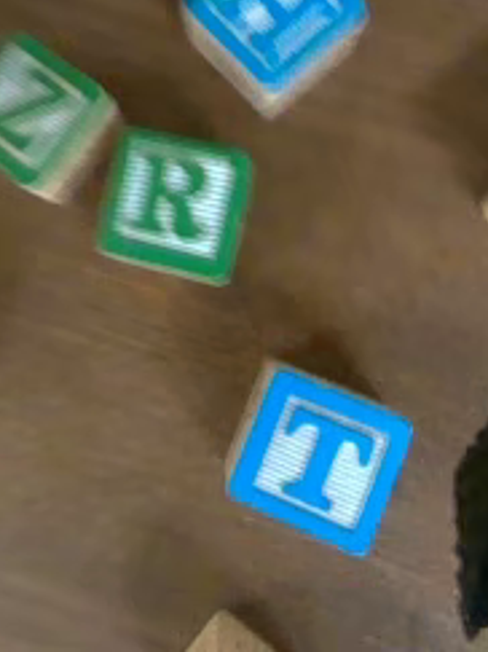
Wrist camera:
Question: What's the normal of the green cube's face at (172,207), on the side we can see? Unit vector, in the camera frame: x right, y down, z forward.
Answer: [0.03, 0.04, -1.00]

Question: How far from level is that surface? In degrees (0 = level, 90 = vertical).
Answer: 0 deg

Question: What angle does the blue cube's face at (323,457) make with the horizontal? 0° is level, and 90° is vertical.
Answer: 0 deg

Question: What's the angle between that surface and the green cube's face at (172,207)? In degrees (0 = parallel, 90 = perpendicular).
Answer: 0 deg

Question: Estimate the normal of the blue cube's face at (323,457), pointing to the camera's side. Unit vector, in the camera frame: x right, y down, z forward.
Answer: [0.03, 0.04, -1.00]

